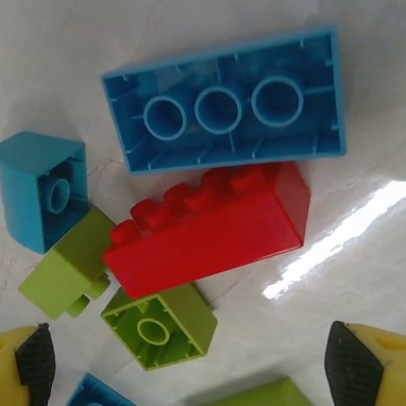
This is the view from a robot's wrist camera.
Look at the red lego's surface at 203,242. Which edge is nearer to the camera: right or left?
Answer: The right edge.
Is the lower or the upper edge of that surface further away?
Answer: The lower edge.
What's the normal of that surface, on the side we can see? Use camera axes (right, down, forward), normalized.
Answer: (-0.28, 0.46, -0.84)
